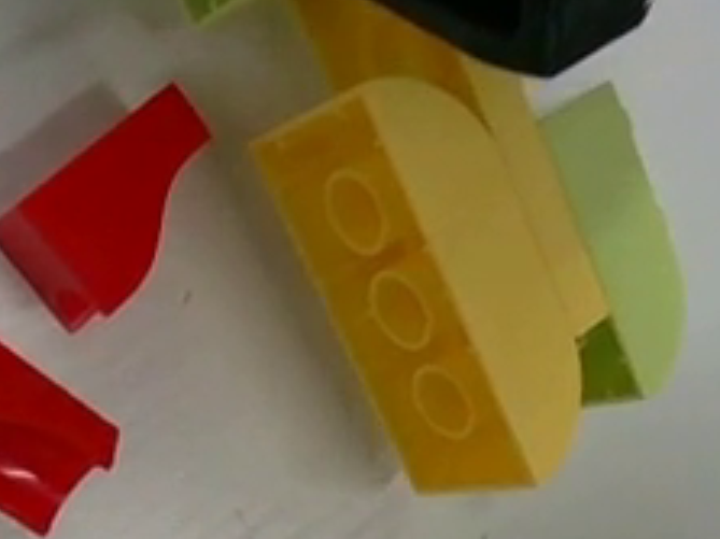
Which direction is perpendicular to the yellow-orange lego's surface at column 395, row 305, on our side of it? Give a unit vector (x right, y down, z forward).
x=-0.68, y=0.38, z=-0.64

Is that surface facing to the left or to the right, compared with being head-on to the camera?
left

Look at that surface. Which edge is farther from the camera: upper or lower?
lower

